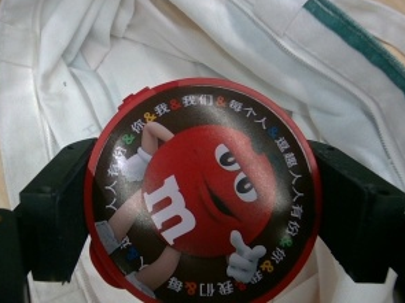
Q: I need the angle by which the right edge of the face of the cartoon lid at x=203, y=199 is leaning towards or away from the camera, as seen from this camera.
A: away from the camera by 6 degrees
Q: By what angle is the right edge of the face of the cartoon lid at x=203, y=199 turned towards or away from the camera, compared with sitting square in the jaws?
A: 0 degrees
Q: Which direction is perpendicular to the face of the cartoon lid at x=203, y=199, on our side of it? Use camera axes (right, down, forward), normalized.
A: [0.10, -0.02, -0.99]
